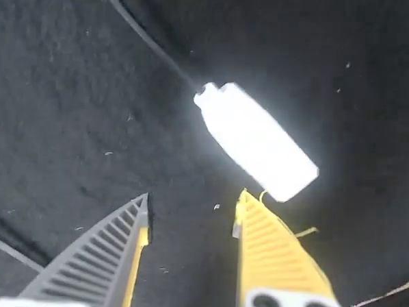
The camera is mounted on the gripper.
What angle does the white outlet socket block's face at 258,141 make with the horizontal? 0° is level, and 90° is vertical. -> 2 degrees
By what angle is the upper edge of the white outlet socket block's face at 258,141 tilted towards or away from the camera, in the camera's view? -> Towards by 22 degrees
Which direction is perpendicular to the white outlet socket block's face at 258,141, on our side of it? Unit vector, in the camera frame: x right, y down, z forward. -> [0.06, 0.40, -0.92]
